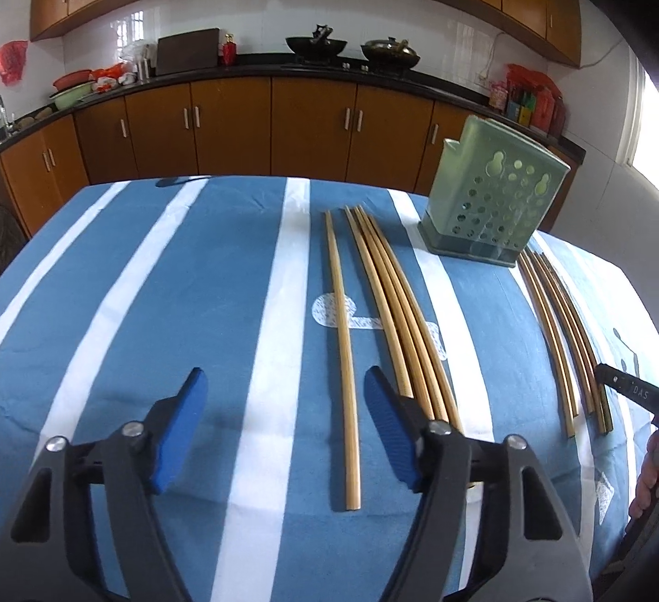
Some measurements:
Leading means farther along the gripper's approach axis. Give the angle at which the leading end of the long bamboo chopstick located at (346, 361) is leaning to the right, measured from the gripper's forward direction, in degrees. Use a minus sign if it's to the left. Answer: 3
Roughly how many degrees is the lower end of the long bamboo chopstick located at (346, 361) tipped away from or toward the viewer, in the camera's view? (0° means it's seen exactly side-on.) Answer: 41° toward the viewer
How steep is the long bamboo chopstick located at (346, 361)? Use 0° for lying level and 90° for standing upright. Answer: 1°
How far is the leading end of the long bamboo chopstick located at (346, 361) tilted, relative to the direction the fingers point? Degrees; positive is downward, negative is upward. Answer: -33
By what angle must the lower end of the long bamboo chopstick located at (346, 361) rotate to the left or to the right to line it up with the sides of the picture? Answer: Turn it 5° to the left
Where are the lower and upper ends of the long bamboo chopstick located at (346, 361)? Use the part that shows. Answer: (353, 510) and (328, 211)
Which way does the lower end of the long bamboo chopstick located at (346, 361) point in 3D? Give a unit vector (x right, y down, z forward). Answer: (0.06, 0.74, -0.67)
